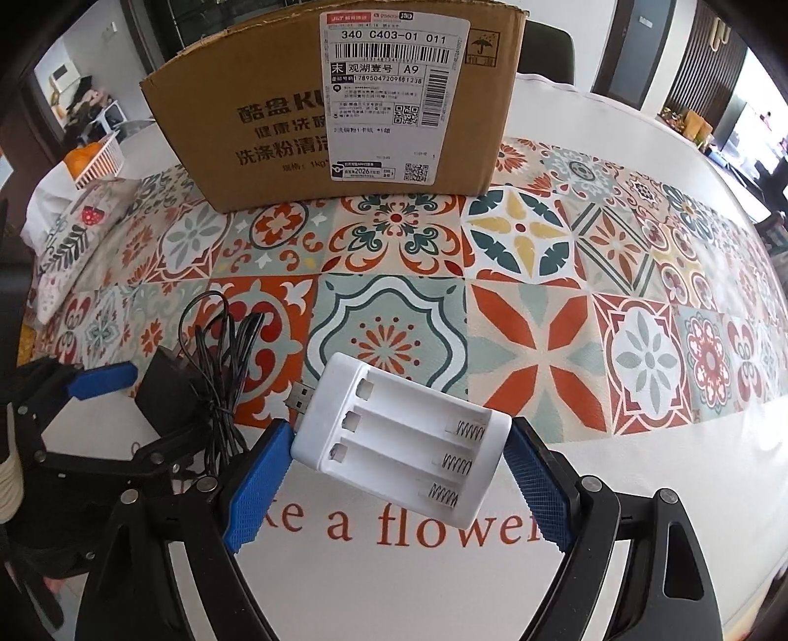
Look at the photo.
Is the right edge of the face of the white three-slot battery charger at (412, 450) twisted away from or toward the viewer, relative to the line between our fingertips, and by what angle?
5° toward the viewer
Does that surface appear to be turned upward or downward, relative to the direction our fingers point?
Upward
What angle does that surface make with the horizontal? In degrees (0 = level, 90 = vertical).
4°
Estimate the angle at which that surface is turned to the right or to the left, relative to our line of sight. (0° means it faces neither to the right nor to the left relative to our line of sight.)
2° to the left
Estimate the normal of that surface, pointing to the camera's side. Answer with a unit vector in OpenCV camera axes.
x=-0.09, y=-0.38, z=-0.92
